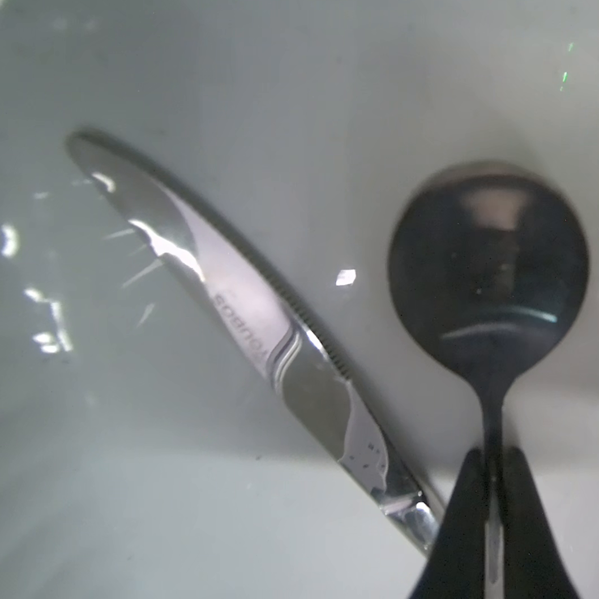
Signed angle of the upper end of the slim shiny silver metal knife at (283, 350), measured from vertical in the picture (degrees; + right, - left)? -39
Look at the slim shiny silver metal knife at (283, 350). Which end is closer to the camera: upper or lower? upper
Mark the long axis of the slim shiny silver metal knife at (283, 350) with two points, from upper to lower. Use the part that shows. (98, 123) and (437, 538)
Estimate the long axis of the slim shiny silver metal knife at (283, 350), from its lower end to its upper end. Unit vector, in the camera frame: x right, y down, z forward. x=-0.57, y=-0.79, z=-0.24
